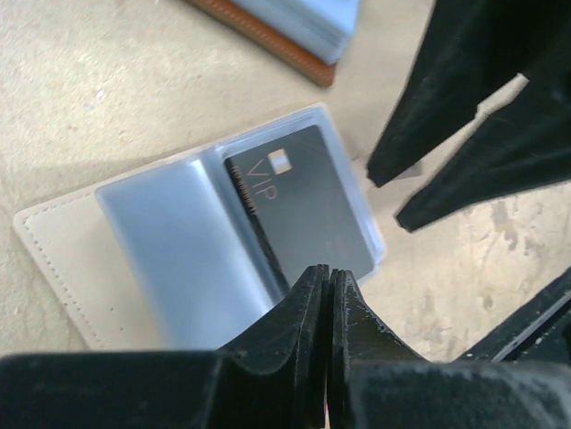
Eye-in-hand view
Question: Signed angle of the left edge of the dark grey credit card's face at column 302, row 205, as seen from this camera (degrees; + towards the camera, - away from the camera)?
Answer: 25

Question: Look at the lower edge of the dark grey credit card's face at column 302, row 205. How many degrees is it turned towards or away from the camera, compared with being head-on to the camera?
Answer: 2 deg towards

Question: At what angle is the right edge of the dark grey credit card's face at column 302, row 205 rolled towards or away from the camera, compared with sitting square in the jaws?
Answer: 32 deg away

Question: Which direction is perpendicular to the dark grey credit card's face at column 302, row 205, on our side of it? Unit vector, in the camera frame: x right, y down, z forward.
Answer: (0.39, -0.02, -0.92)

